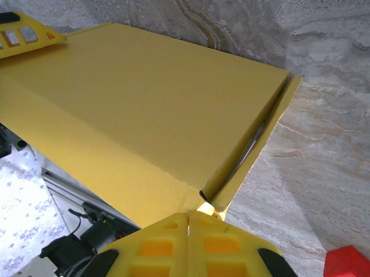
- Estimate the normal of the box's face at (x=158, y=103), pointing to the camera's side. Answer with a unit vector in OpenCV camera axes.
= (0.04, -0.72, -0.69)
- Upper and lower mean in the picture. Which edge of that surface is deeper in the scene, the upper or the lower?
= Upper
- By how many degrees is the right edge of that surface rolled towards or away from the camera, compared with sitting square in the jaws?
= Away by 3 degrees
